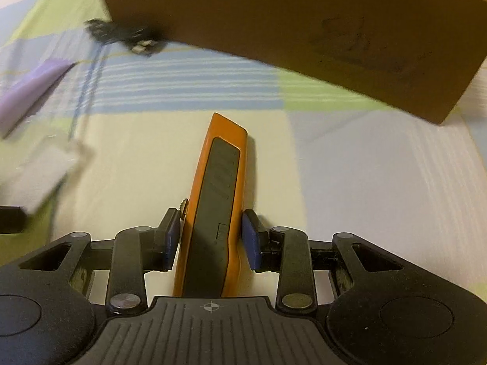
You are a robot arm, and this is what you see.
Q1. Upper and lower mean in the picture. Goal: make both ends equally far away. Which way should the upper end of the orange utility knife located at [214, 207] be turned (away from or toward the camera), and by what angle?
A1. turn it toward the camera by 34 degrees

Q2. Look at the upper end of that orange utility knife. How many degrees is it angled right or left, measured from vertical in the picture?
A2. right by 9 degrees

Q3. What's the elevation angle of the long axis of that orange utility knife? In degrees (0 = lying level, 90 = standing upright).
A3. 11 degrees

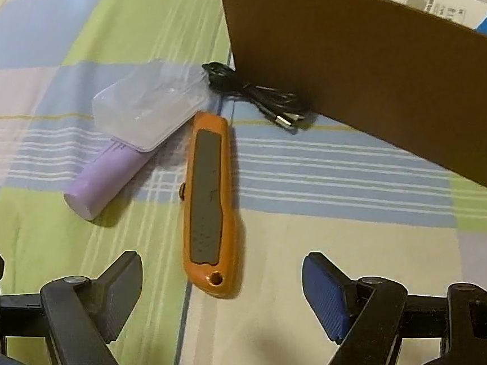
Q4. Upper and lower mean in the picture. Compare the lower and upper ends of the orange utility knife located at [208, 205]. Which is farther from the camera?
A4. upper

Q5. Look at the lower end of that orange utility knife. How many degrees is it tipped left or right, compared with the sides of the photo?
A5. left by 1 degree

